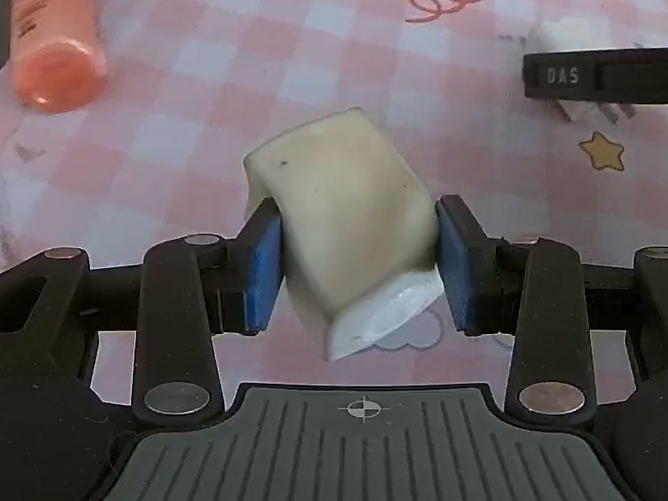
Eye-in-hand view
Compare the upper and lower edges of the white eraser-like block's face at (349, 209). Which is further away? Upper
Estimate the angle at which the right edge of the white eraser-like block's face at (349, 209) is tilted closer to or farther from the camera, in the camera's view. Farther by 3°
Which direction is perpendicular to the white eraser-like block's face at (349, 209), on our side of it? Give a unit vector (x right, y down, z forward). [0.03, -0.40, -0.92]
